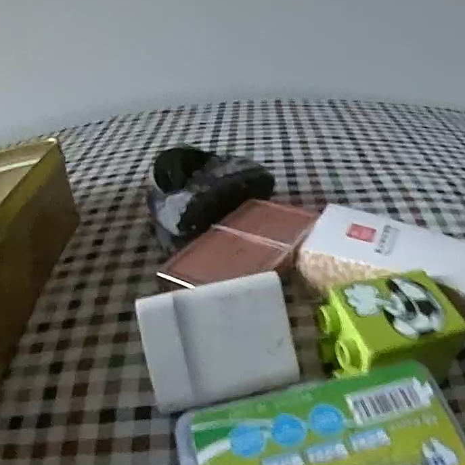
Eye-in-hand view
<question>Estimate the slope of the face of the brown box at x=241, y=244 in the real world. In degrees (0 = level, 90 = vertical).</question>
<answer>2°</answer>
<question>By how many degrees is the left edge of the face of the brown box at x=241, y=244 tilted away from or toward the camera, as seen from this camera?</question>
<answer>8° away from the camera</answer>
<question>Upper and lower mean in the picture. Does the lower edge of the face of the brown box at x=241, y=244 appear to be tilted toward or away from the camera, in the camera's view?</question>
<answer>toward the camera</answer>
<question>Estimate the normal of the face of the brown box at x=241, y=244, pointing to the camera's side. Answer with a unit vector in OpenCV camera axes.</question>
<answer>x=-0.09, y=-0.85, z=-0.53</answer>
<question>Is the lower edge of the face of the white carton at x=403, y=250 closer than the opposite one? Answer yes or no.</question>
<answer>yes</answer>
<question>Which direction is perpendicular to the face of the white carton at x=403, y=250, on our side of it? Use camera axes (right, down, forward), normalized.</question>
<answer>x=-0.08, y=-0.83, z=-0.56</answer>
